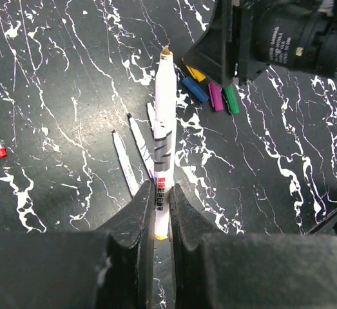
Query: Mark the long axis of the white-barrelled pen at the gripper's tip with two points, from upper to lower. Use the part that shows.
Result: x=168, y=47 and x=161, y=239
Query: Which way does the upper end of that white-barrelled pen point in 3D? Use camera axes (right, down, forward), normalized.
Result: (0.04, -0.80, -0.59)
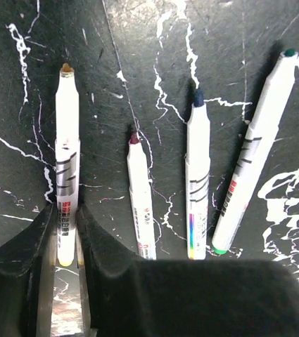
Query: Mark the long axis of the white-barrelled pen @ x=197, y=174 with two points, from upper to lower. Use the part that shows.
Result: x=197, y=88 and x=196, y=259
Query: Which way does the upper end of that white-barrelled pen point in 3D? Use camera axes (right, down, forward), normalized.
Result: (-0.10, -0.70, -0.71)
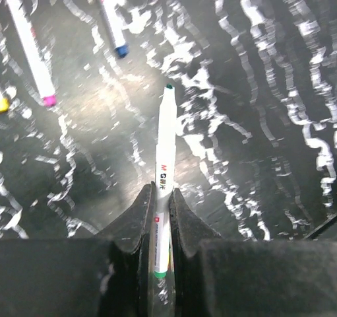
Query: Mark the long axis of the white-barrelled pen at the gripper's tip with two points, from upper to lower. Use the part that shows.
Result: x=169, y=84 and x=159, y=277
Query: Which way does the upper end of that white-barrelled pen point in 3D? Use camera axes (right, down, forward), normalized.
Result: (0.05, -0.89, -0.46)
